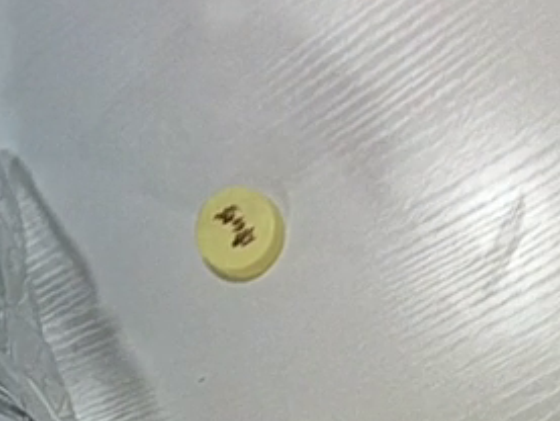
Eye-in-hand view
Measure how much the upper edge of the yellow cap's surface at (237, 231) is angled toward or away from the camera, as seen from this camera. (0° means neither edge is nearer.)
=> 17 degrees away
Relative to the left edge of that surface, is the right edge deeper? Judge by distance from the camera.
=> no
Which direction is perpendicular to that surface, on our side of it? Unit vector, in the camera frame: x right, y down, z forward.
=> [-0.35, -0.28, -0.89]
